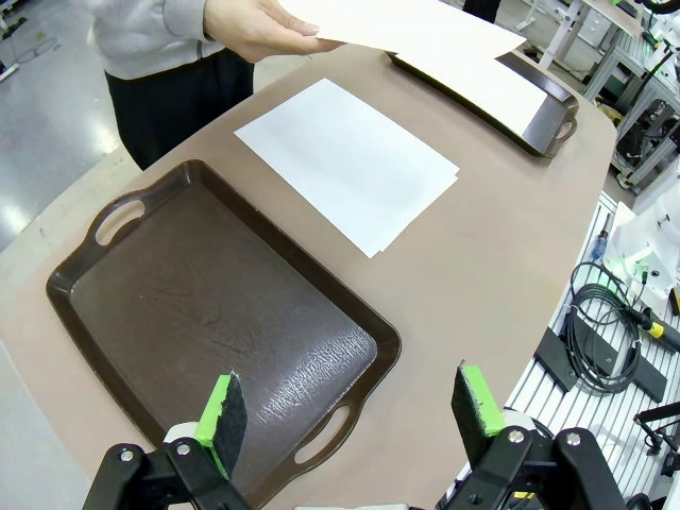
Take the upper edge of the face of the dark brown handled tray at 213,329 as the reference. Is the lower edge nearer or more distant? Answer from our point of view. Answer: Nearer.
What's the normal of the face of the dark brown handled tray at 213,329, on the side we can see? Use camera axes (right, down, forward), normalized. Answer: [0.12, -0.42, -0.90]
